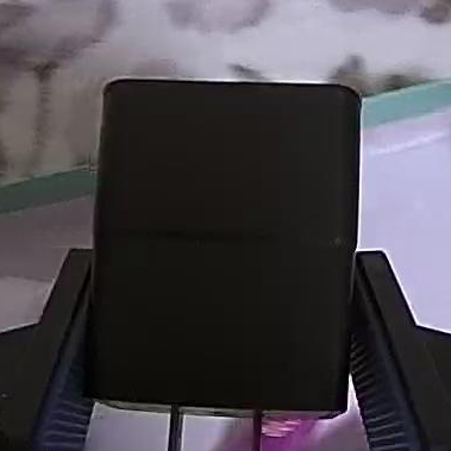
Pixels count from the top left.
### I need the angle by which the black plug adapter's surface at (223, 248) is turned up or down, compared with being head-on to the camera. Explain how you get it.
Normal (right, down, forward): [-0.03, -0.14, -0.99]
Result: Up by 7°.

